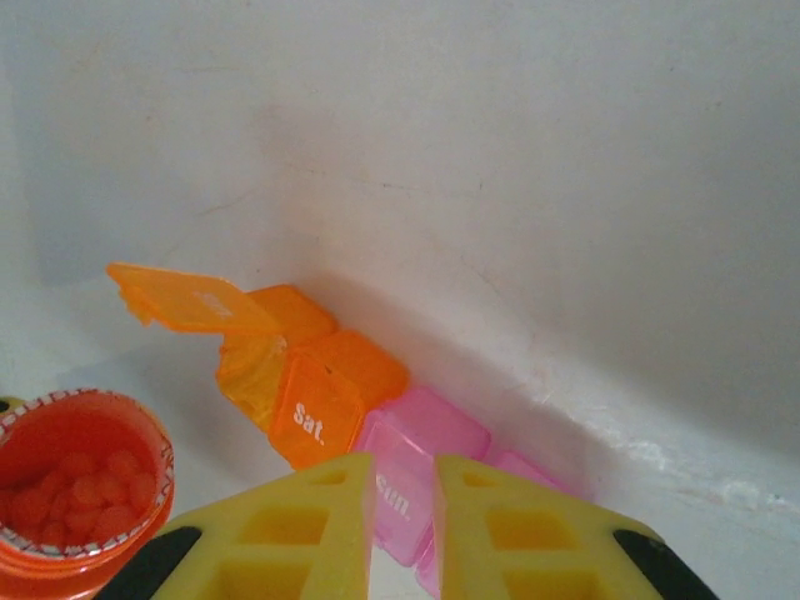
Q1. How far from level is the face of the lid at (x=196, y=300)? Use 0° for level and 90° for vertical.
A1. 70 degrees

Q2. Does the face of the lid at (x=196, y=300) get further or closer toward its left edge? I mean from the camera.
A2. Closer

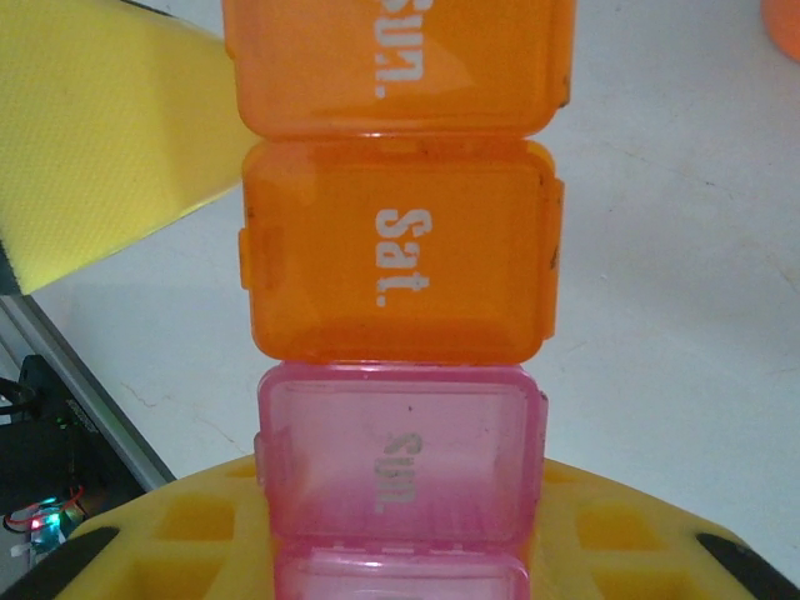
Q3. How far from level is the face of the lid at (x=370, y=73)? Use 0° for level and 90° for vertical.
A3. 30 degrees

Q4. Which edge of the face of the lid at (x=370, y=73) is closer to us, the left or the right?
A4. The right edge

